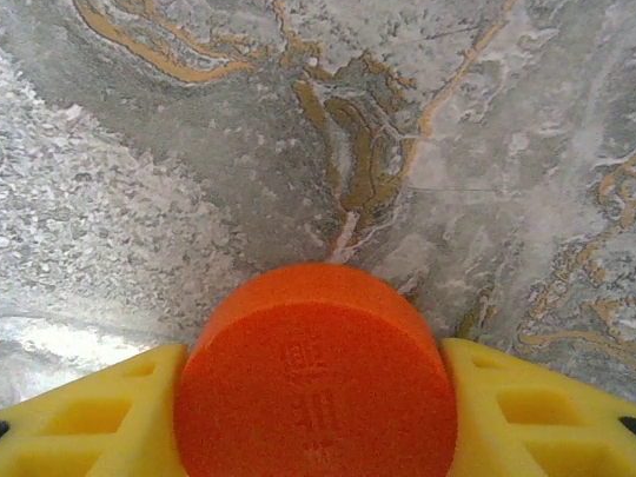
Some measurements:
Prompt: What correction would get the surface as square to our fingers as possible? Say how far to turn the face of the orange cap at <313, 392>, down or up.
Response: Turn it 16° down.

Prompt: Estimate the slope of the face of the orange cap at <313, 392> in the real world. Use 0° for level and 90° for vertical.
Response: 3°.

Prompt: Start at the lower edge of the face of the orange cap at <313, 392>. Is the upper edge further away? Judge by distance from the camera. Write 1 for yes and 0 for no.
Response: 0

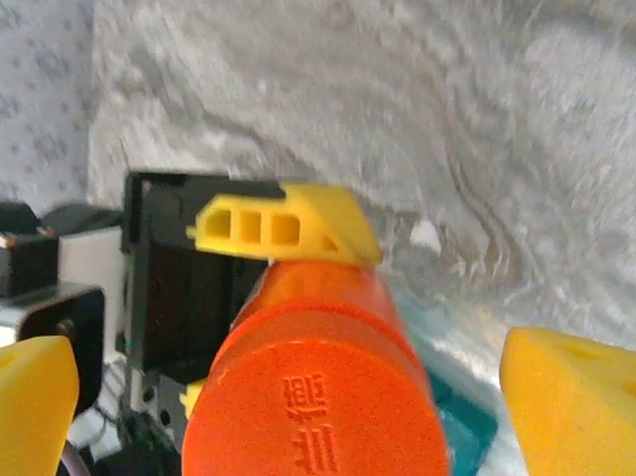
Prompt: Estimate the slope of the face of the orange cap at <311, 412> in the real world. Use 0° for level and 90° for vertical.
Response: 44°.

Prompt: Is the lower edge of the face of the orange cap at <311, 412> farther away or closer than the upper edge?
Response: Farther away.

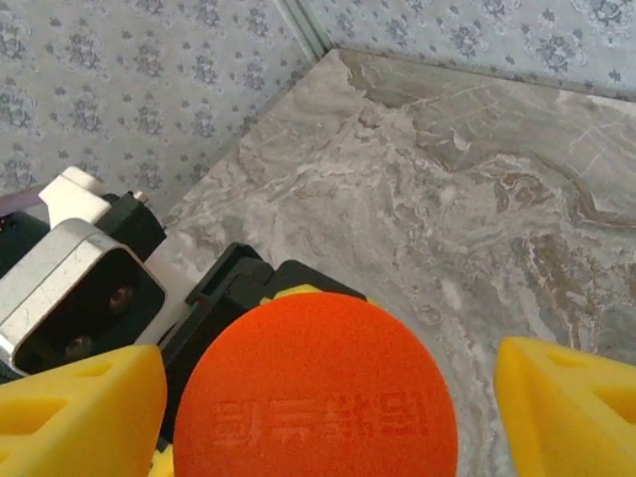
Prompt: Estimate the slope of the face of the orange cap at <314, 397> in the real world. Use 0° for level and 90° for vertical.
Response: 26°.

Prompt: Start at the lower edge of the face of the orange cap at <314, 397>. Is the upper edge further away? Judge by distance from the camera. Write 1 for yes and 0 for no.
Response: 1

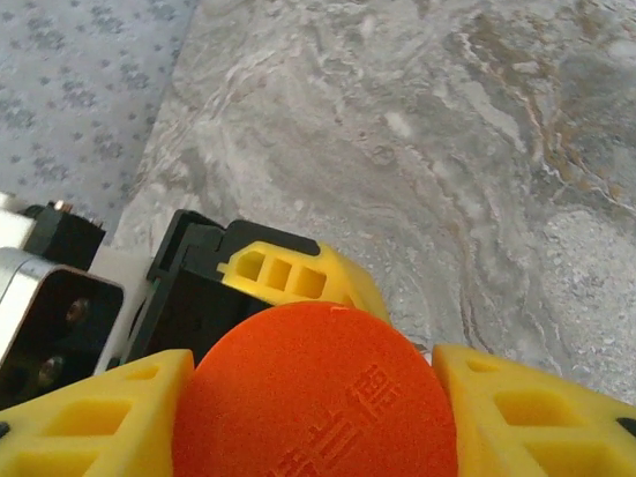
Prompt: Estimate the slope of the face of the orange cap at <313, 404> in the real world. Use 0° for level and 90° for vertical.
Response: 43°.

